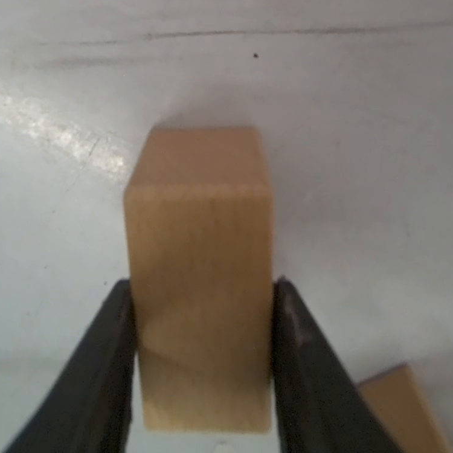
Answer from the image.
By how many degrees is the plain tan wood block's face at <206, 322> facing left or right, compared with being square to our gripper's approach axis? 2 degrees left.
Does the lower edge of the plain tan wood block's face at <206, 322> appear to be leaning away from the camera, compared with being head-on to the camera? Yes.
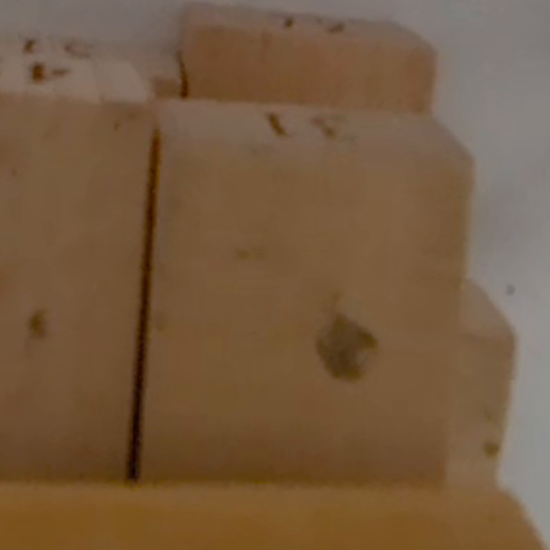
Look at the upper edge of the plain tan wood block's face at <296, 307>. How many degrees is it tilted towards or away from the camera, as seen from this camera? 20 degrees towards.
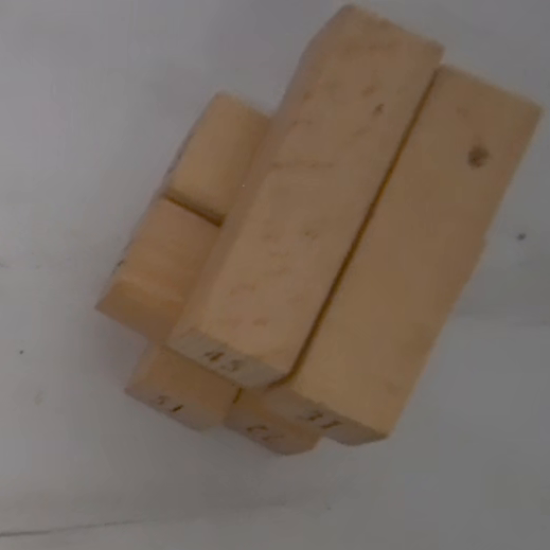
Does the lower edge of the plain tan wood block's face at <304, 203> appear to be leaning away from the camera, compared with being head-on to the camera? No.
